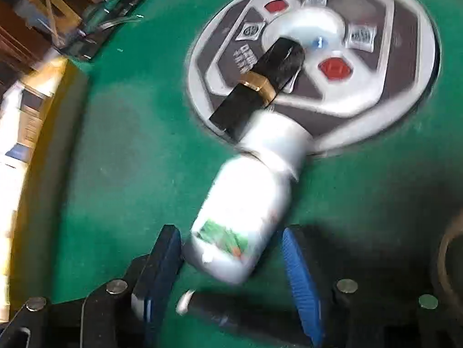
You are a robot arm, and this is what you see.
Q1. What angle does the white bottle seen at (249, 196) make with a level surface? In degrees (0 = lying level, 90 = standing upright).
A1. 3 degrees

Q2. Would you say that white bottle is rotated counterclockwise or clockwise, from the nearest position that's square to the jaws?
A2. clockwise

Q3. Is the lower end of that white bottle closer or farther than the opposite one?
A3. closer

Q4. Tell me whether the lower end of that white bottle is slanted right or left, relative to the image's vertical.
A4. left

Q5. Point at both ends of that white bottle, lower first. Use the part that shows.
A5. (210, 275) and (287, 116)

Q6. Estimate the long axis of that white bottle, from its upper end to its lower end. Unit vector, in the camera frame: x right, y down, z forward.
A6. x=-0.44, y=0.87, z=-0.21

